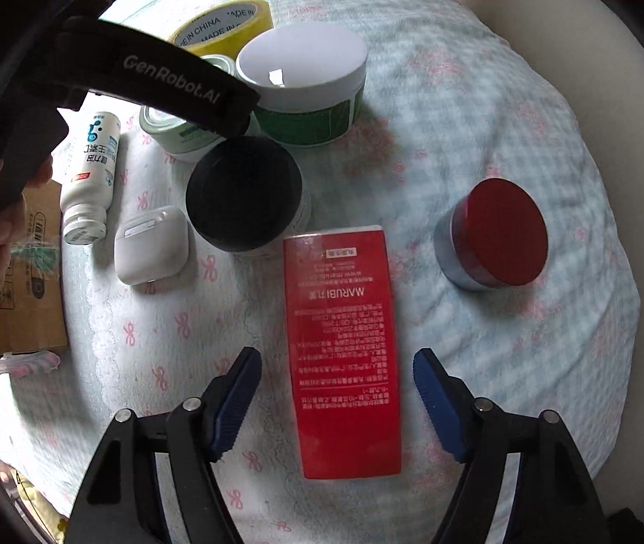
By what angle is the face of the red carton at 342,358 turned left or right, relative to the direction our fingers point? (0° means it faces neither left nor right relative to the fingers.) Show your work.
Normal (right, down, forward): [-0.09, -0.18, -0.98]
Fingers: [0.05, -0.20, 0.98]
Result: left by 3 degrees
